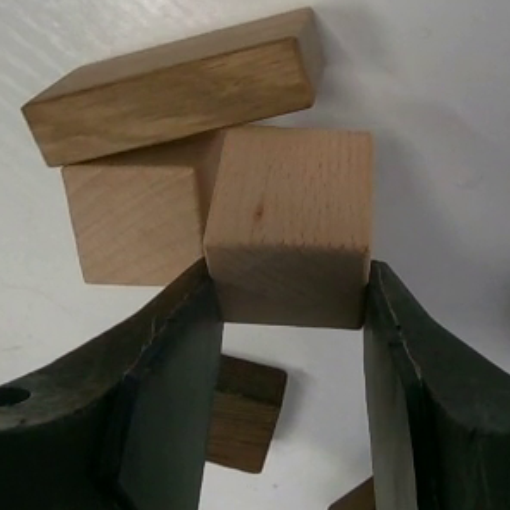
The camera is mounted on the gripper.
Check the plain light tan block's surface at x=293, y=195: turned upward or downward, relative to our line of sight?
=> Up.
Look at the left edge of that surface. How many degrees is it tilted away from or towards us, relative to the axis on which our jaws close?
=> Away by 2°.
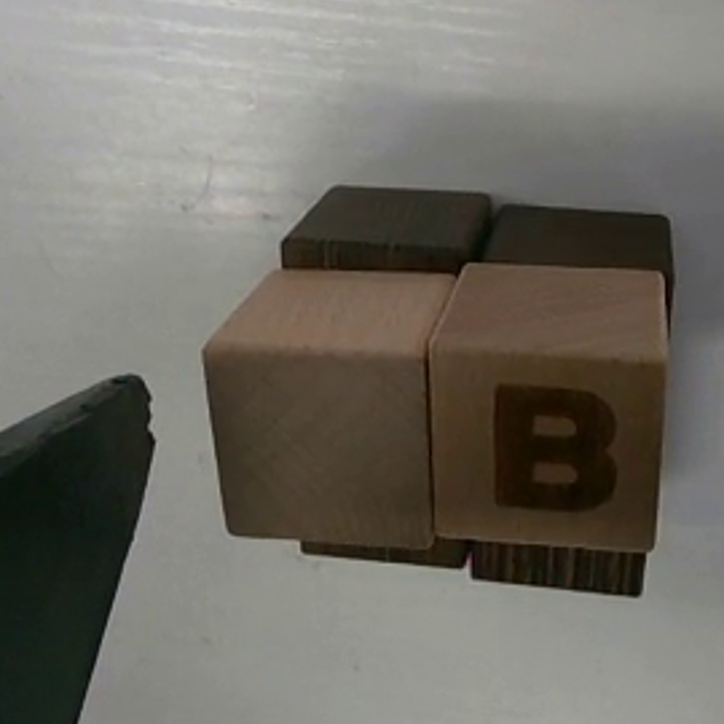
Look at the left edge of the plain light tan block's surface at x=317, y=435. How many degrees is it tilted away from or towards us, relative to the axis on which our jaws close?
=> Away by 8°.
